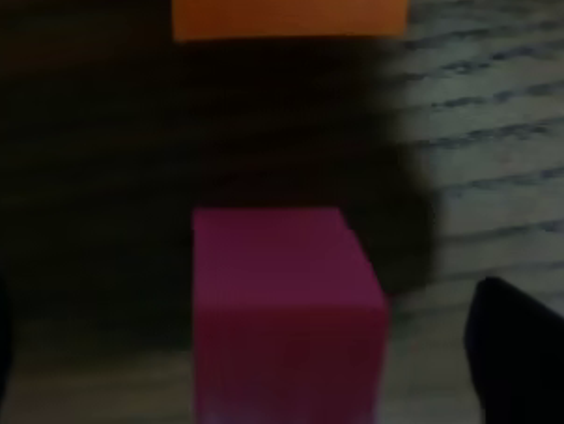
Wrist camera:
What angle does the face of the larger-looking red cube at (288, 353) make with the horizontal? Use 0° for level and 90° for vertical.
3°
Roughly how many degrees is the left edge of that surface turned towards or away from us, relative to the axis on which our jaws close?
5° towards us
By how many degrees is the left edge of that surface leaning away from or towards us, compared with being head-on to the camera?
7° towards us
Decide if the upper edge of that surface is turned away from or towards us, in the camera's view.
Towards us
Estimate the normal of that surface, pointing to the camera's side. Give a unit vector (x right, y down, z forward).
[0.10, 0.45, -0.89]
